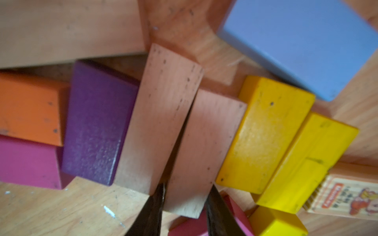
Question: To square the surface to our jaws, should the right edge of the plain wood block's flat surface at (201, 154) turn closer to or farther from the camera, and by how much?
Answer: turn it closer to the camera by 2 degrees

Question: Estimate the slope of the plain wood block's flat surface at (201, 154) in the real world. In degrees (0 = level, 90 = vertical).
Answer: 2 degrees

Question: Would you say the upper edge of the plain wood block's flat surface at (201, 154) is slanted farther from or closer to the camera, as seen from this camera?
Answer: closer

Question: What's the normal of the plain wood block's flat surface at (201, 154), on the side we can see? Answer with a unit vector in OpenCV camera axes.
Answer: [0.05, 0.31, -0.95]

